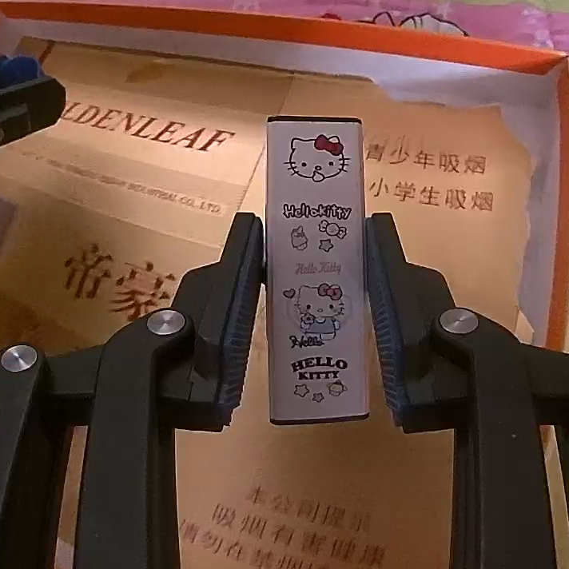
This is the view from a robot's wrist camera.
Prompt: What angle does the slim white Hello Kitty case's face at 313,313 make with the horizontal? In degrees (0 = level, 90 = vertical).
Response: 16 deg.

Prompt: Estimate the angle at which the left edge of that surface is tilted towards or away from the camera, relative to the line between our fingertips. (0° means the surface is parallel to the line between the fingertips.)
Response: Towards by 5 deg.

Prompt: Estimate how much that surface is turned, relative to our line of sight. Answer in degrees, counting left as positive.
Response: -4

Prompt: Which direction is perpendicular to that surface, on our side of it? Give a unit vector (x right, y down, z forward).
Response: [0.02, -0.07, -1.00]

